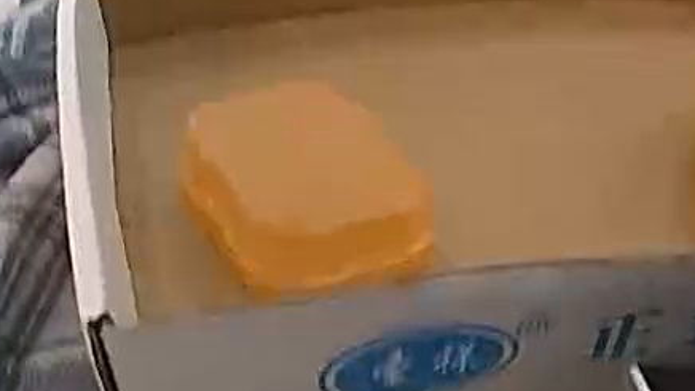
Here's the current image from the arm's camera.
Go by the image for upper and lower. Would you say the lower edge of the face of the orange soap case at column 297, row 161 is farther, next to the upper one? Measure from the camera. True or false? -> False
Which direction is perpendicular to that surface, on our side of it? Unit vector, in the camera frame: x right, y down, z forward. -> (0.02, -0.80, -0.60)
